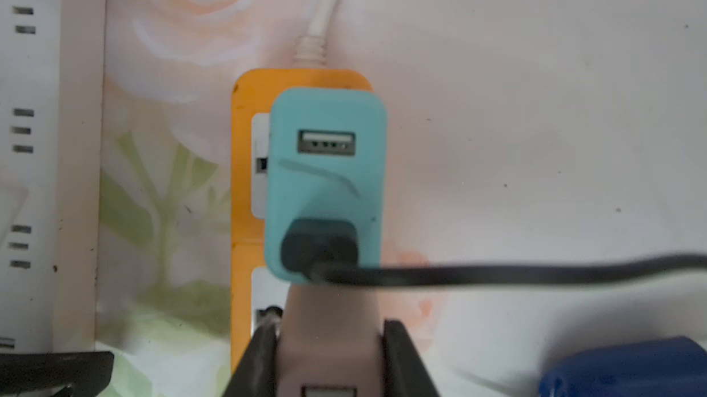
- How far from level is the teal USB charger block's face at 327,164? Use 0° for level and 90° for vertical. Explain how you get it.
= Normal (right, down, forward): [0.03, 0.10, -0.99]
Up: [-0.01, 0.25, -0.97]
Result: 9°.
